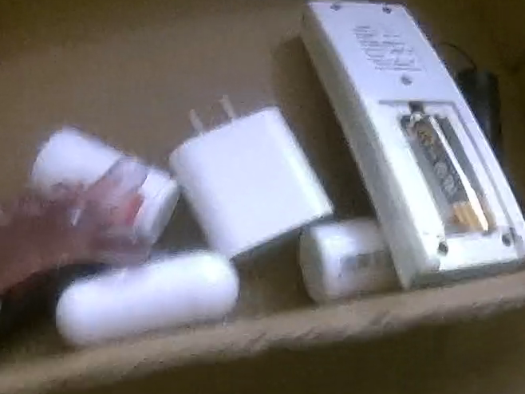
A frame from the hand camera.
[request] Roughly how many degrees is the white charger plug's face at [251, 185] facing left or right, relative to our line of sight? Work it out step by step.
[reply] Normal (right, down, forward): [0.07, -0.37, -0.92]
Result: Right by 3 degrees
